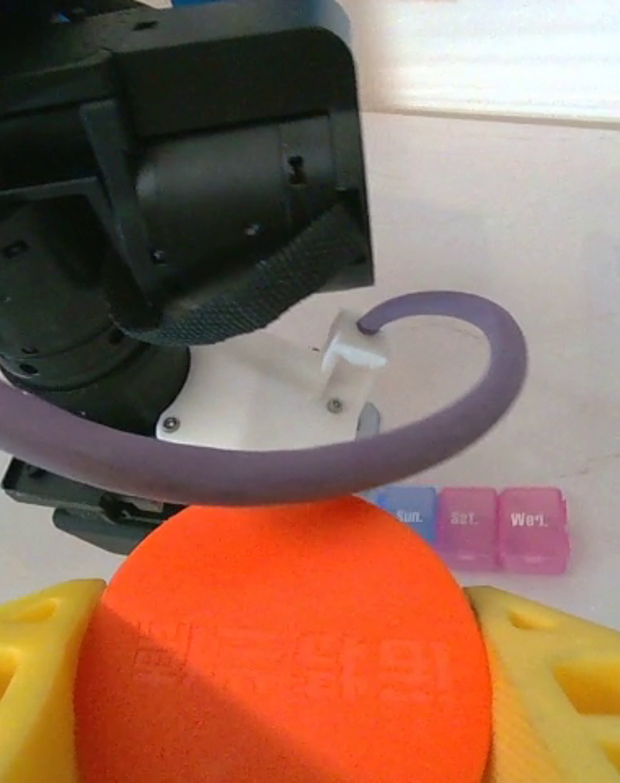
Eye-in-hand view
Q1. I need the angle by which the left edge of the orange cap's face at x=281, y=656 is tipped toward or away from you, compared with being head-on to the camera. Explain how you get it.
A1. Normal (right, down, forward): x=0.00, y=-0.55, z=-0.83
Result: 2 degrees away

